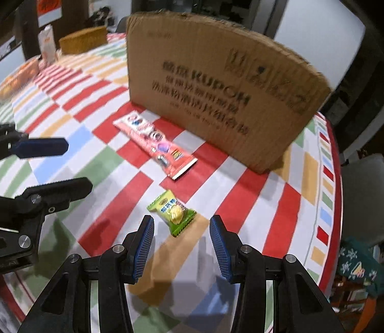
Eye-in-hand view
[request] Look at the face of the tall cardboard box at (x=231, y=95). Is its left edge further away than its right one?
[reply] Yes.
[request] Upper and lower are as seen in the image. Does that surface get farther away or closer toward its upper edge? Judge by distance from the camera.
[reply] Closer.
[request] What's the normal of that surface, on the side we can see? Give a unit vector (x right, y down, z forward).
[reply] (-0.52, 0.69, -0.50)
